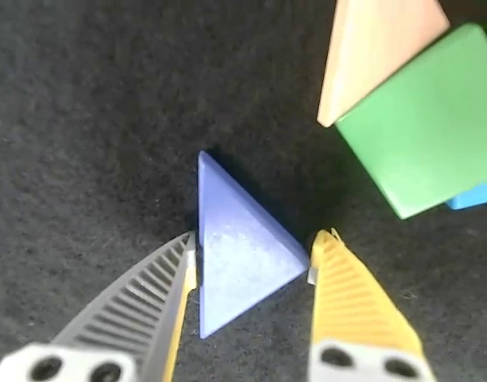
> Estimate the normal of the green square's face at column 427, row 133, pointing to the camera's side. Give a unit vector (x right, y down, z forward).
x=-0.03, y=0.41, z=-0.91
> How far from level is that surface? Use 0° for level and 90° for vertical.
7 degrees
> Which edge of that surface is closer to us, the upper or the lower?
Upper
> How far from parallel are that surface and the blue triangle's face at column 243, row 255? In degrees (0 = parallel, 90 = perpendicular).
4 degrees
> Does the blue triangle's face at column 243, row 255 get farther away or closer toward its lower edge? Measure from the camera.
Farther away
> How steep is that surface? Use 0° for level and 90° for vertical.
5 degrees
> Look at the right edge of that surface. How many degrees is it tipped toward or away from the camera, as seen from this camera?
2 degrees away
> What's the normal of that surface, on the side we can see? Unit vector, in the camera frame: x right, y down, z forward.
x=0.03, y=0.39, z=-0.92
